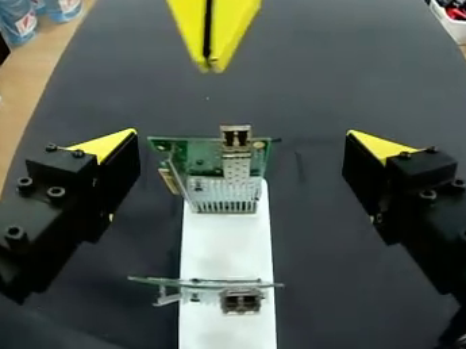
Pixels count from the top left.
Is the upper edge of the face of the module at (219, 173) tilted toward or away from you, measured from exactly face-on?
Toward me
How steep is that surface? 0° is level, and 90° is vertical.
87°
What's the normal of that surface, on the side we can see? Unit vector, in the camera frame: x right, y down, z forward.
(-0.01, 0.91, -0.42)
